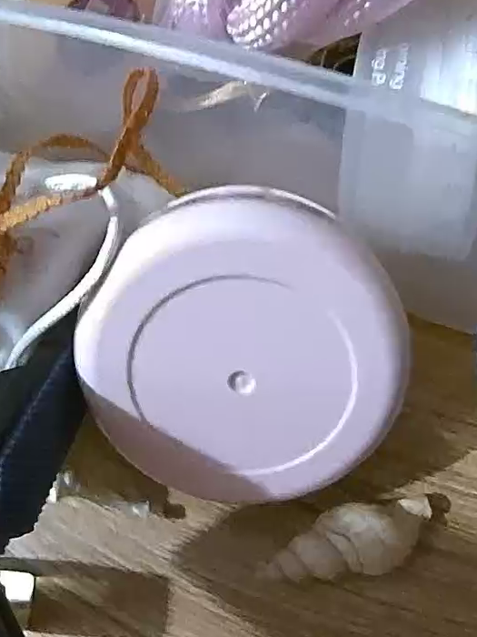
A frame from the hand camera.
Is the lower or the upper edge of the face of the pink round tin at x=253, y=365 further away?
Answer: The lower edge
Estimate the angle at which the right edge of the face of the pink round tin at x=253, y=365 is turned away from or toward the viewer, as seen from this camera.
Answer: Toward the viewer by 7 degrees
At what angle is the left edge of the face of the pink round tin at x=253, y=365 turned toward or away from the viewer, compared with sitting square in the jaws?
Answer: Away from the viewer by 3 degrees
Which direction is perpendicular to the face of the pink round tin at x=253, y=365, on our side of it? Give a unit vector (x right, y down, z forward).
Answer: x=-0.14, y=0.34, z=-0.93
